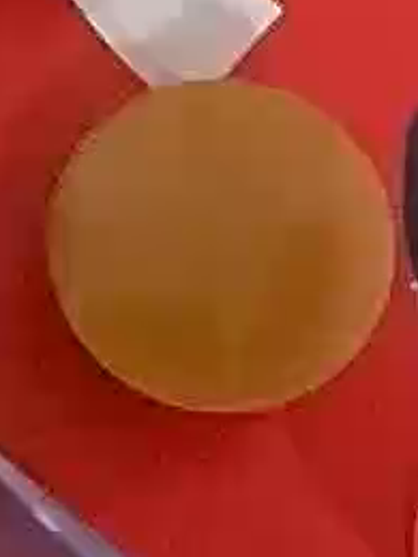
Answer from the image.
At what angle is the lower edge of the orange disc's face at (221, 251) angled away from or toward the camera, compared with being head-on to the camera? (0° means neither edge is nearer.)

5° toward the camera.

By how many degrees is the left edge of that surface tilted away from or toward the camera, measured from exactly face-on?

6° toward the camera.

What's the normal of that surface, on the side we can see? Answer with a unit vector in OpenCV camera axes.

x=0.10, y=-0.06, z=-0.99

